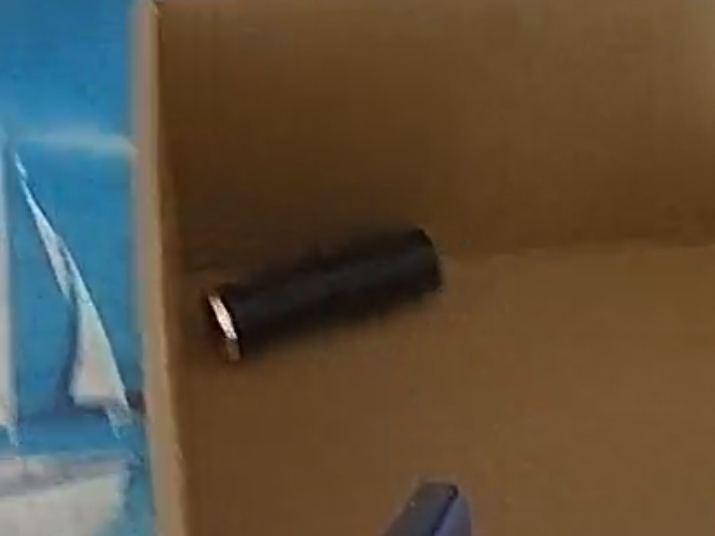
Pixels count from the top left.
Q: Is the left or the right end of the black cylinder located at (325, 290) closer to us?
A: The left end
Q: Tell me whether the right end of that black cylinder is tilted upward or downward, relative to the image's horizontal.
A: Upward
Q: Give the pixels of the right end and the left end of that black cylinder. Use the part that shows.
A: (438, 255) and (212, 326)
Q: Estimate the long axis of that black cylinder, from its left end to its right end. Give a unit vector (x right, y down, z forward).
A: x=0.89, y=-0.27, z=0.37
